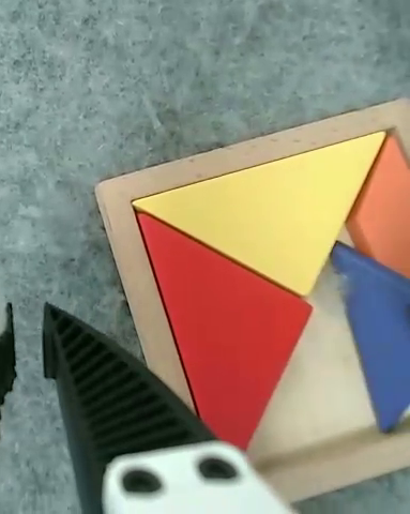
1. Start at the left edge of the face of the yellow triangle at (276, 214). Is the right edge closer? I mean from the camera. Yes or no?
No
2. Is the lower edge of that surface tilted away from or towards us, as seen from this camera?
Towards us
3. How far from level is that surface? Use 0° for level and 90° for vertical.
1 deg
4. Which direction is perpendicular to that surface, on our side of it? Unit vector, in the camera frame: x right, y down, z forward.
x=0.28, y=-0.16, z=-0.95
